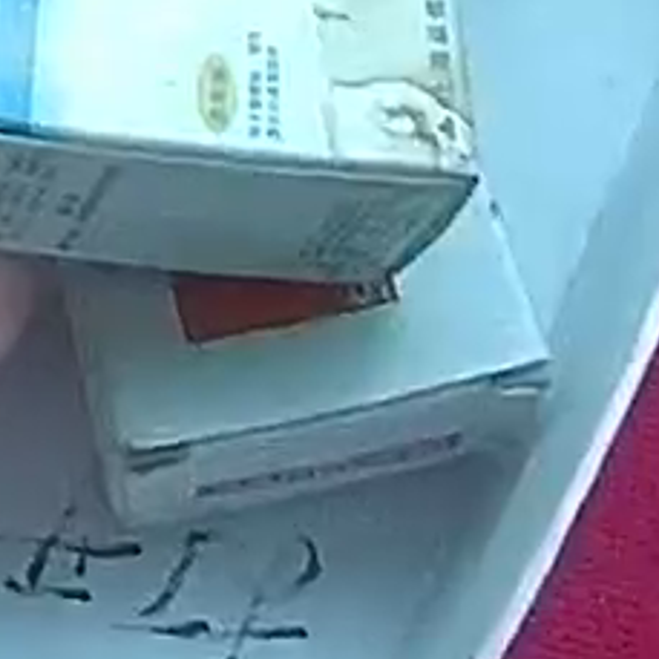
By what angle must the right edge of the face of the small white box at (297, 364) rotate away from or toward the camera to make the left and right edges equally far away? Turn it toward the camera by 5°.
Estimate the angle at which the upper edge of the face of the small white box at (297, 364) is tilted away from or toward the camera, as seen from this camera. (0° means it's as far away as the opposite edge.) Away from the camera by 19°.
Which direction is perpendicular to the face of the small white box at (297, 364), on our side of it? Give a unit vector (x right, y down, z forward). (0.09, -0.34, -0.93)
